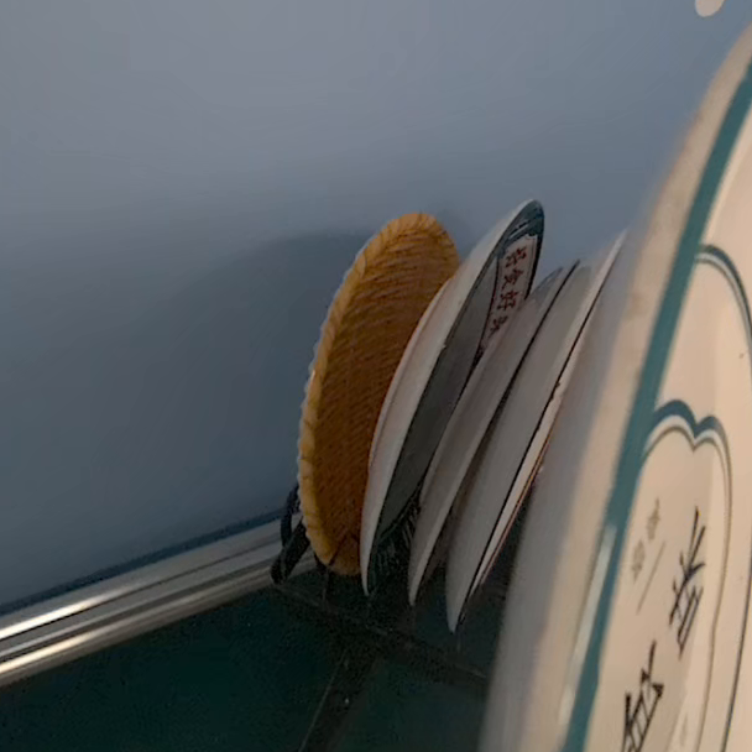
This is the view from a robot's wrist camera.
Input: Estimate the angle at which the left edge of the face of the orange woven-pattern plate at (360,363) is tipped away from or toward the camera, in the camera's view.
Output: 58 degrees toward the camera
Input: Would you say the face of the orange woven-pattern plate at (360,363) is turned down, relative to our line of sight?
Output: Yes
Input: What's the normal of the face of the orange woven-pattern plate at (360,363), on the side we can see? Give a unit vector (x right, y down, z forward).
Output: [0.84, 0.21, -0.50]
